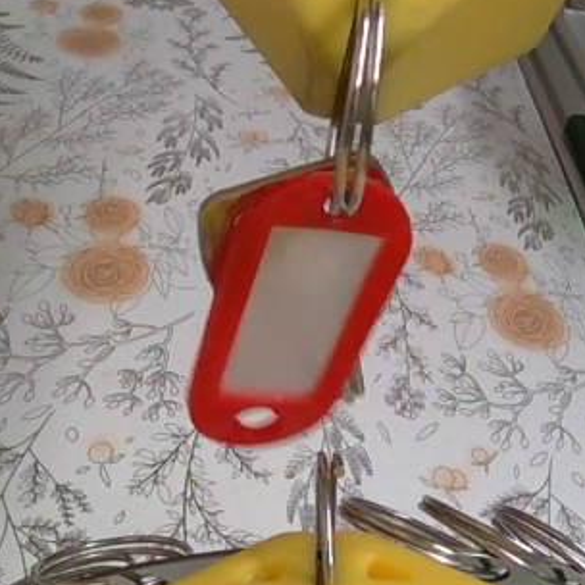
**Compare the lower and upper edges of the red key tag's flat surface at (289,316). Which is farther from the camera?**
lower

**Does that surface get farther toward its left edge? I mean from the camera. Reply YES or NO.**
NO

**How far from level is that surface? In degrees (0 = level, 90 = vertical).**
85 degrees

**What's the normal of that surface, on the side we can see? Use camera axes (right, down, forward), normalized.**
(0.17, 0.65, -0.74)

